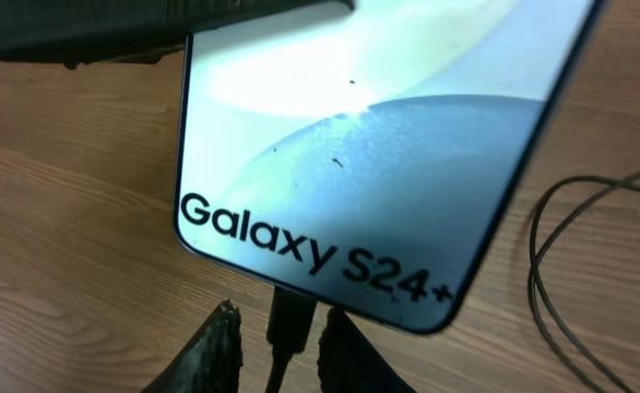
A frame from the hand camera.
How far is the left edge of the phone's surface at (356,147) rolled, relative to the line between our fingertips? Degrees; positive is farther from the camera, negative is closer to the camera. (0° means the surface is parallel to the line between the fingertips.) 17
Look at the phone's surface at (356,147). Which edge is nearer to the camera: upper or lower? The upper edge
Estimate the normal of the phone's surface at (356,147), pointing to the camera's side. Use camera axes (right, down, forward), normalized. [-0.21, 0.32, -0.92]
